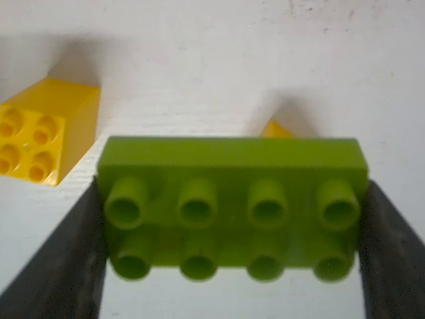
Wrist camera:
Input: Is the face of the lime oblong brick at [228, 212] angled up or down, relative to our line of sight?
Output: down
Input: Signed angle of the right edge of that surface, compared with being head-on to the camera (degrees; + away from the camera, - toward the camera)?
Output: -2
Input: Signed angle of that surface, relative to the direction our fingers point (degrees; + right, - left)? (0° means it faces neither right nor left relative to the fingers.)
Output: -1
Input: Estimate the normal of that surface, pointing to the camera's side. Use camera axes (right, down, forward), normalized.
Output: [-0.06, 0.60, -0.80]
